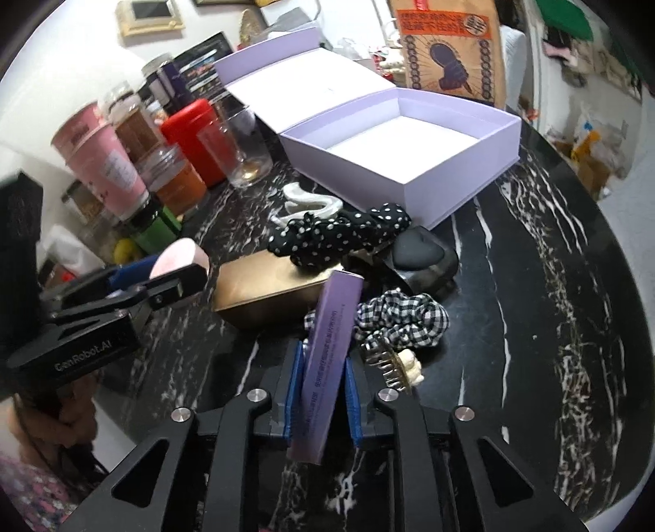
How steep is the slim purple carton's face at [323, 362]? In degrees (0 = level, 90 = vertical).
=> 27 degrees.
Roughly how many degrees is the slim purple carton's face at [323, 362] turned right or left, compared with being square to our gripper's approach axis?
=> 1 degree left.
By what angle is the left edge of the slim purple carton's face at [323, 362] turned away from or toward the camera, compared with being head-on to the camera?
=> 0 degrees.
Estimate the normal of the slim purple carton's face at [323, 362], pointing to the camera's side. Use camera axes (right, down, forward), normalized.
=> (0.01, -0.31, -0.95)
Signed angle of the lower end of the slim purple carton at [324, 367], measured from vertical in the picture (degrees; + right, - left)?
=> -11
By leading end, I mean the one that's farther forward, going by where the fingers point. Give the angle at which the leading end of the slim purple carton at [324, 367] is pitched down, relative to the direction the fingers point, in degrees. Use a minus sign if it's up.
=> -61
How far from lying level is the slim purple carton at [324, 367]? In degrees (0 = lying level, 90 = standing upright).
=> 17 degrees.
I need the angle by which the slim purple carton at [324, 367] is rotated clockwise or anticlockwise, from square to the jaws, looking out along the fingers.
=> 12 degrees clockwise.
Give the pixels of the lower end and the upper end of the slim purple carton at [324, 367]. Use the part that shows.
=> [304, 462] and [342, 271]
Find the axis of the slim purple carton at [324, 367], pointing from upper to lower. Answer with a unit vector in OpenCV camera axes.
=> (-0.18, 0.94, -0.30)
